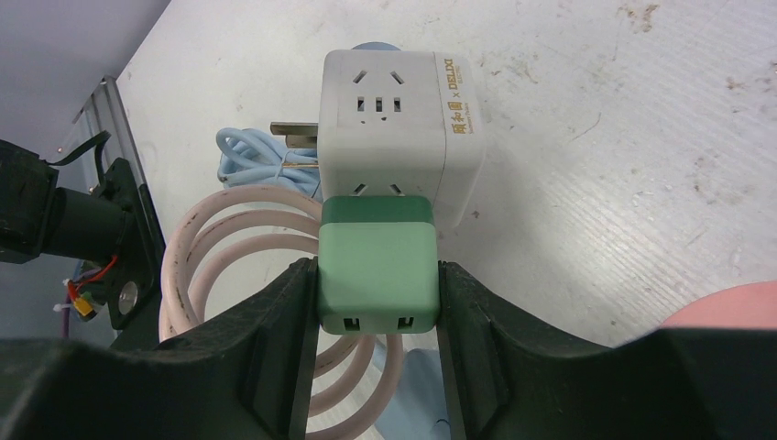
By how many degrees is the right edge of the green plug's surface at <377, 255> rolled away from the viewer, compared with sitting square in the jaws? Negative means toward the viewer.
0
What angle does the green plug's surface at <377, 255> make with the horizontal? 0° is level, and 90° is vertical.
33°.
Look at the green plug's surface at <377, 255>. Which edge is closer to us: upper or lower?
The lower edge.
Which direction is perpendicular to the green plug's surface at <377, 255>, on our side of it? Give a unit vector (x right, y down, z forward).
x=0.01, y=-0.50, z=-0.86
